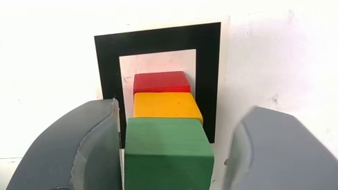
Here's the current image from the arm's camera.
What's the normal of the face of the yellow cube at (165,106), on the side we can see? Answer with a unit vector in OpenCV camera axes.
[0.00, -0.93, -0.38]
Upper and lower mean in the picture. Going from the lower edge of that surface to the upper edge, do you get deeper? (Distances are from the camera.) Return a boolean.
True
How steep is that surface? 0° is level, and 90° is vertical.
89 degrees
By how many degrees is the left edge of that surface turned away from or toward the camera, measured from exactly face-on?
Away from the camera by 1 degree
